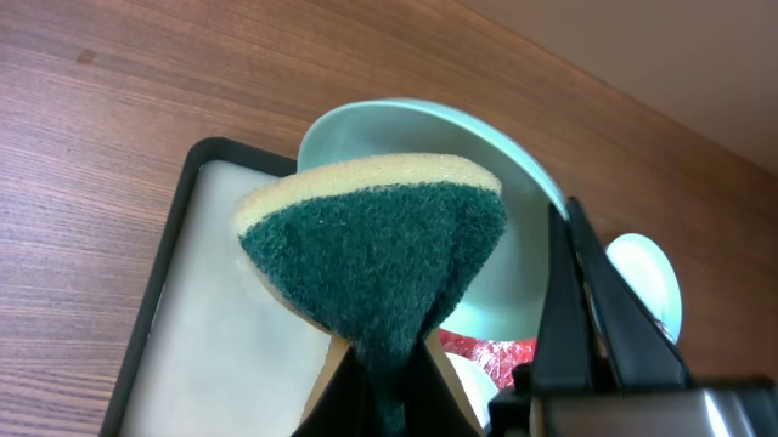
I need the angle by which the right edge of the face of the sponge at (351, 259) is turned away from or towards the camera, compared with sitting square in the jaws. Away by 1°
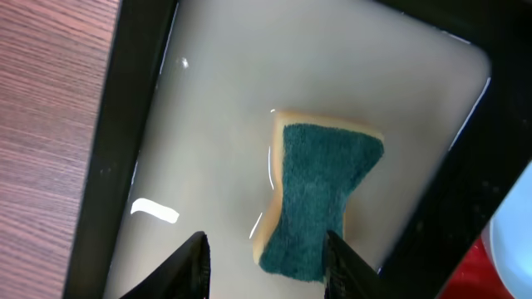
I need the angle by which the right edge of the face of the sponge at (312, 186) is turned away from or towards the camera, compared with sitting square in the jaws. Towards by 1°
